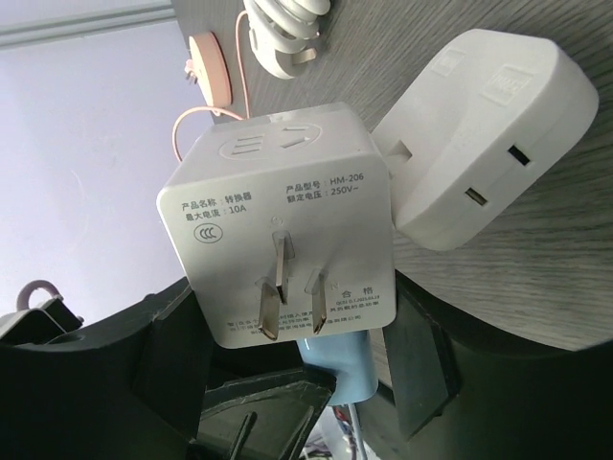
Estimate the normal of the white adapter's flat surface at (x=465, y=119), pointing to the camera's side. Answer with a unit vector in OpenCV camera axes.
x=-0.83, y=-0.39, z=-0.40
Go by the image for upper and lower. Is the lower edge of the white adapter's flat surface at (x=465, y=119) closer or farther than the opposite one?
closer
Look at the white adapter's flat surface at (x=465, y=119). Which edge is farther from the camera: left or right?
left
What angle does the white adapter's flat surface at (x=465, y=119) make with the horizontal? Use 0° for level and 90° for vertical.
43°
